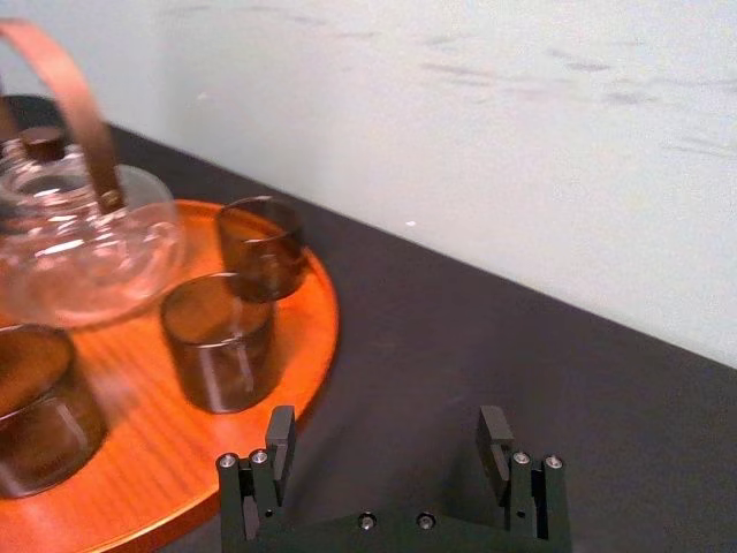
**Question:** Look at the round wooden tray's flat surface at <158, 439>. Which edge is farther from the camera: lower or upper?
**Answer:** The upper edge

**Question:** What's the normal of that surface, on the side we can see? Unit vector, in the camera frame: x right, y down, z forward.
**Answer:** x=0.07, y=-0.80, z=-0.59

